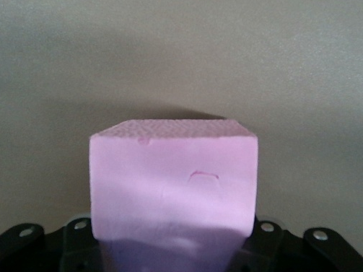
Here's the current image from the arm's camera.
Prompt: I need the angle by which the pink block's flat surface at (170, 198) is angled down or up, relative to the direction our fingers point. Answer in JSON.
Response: {"direction": "none", "degrees": 0}

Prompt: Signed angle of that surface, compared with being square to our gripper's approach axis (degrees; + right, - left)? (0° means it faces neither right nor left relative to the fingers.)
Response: 4

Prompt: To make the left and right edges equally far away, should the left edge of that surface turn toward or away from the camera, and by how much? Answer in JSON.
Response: {"turn": "toward", "degrees": 2}

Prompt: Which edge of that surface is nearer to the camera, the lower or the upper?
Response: upper

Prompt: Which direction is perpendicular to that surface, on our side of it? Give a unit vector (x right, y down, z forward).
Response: x=0.01, y=0.20, z=-0.98

